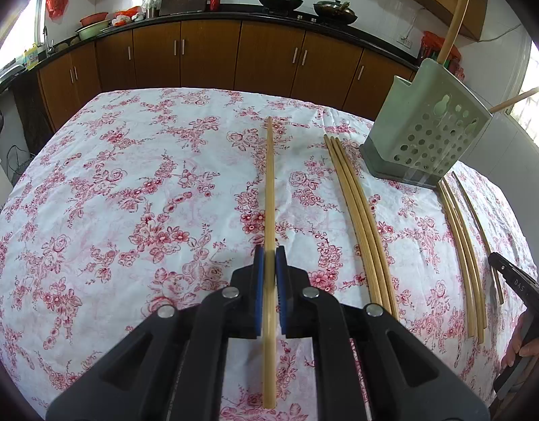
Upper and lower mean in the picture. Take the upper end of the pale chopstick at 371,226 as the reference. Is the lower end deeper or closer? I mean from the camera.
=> Closer.
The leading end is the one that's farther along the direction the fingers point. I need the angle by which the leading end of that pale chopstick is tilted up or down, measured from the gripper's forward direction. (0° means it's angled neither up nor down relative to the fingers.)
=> 36° up.
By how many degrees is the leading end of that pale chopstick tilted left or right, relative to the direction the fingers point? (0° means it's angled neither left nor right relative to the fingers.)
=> 2° left.
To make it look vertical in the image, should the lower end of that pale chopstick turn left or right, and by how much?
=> Turn it 18° left.
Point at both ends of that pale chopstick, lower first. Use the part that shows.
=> 395,320 and 333,136
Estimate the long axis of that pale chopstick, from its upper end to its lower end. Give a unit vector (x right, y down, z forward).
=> (0.04, 0.81, -0.59)
